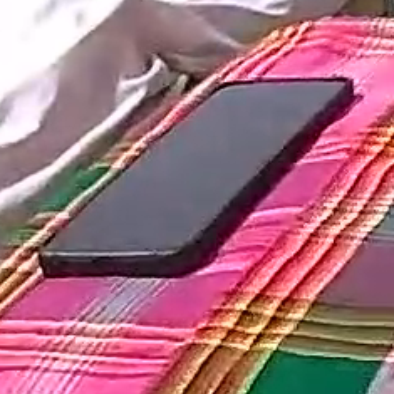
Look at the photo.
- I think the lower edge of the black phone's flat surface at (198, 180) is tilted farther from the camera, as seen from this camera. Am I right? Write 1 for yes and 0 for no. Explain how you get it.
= Normal (right, down, forward): (-0.23, -0.89, -0.39)
Result: 0
